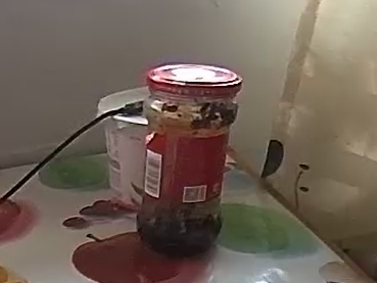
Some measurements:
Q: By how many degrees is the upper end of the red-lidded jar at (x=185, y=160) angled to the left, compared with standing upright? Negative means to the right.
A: -1
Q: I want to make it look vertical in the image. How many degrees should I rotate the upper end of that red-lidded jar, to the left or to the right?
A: turn it 7° left
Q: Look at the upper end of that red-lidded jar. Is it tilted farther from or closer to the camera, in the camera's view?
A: closer
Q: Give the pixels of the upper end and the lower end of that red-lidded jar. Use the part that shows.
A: (x=198, y=65) and (x=175, y=256)
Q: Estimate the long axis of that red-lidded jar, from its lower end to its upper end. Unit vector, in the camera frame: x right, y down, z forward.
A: x=0.09, y=-0.95, z=-0.31
